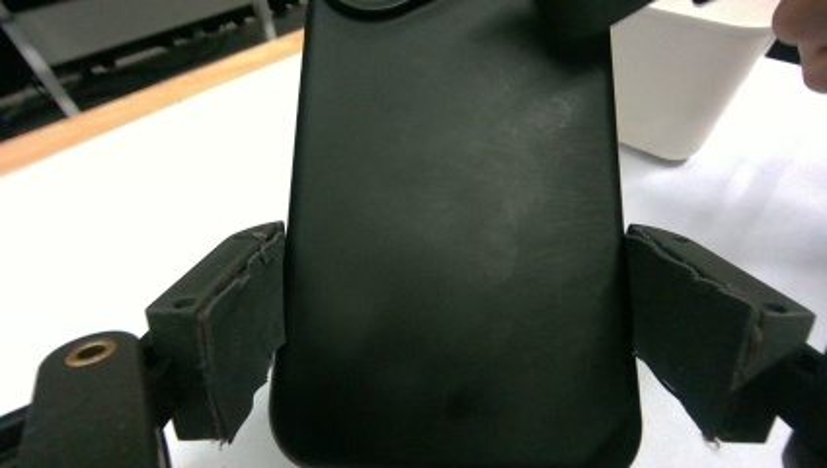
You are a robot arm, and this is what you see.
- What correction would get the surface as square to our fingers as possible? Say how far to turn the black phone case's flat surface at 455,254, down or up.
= turn it down by 26°
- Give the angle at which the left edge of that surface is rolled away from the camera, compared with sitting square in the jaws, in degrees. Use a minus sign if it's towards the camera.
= -2
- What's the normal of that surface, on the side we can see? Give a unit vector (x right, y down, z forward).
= (0.04, -0.16, -0.99)
